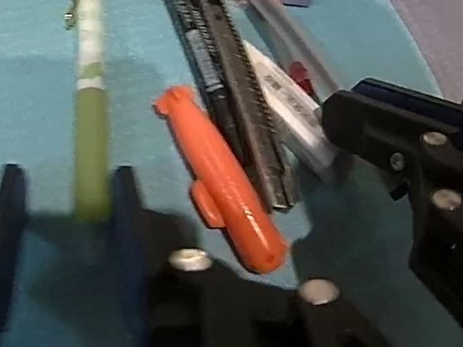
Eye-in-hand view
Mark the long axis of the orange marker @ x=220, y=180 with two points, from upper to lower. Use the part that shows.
x=168, y=88 and x=267, y=273
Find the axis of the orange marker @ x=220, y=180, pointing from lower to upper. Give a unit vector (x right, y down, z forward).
x=-0.49, y=-0.86, z=0.14
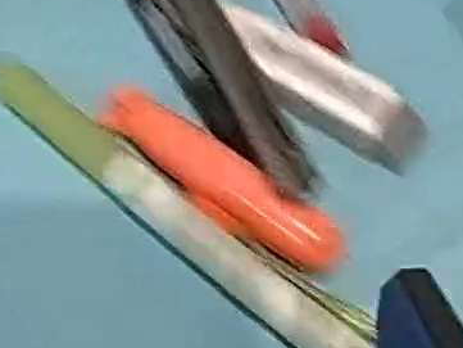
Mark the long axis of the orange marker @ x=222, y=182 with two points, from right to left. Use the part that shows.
x=337, y=266 and x=107, y=96
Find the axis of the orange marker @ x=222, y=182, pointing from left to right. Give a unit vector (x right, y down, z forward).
x=0.76, y=0.55, z=-0.35
